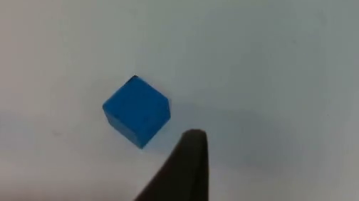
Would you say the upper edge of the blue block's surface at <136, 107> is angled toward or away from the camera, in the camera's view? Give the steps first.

Normal (right, down, forward): [0.00, -0.48, -0.88]
Result: away

